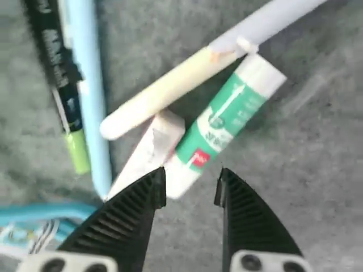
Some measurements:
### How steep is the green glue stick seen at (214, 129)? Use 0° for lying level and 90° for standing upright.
0 degrees

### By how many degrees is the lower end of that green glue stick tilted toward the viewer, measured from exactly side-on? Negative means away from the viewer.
-21

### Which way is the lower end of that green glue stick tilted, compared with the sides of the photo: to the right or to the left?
left

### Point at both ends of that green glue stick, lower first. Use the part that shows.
(164, 193) and (267, 61)

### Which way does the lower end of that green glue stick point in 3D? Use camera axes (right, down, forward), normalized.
[-0.53, 0.74, 0.41]

